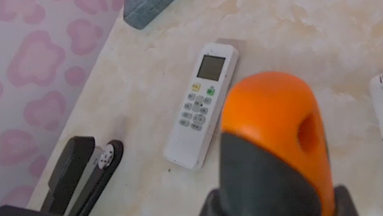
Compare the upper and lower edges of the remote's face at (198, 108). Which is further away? upper
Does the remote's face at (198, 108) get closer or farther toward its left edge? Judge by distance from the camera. farther
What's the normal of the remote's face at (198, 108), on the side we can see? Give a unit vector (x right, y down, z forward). x=-0.66, y=-0.29, z=-0.69
